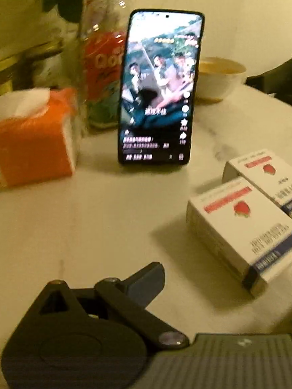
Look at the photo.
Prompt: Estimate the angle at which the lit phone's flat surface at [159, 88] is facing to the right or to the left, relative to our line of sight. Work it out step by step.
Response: Normal (right, down, forward): x=-0.02, y=0.38, z=-0.92
Result: 0°

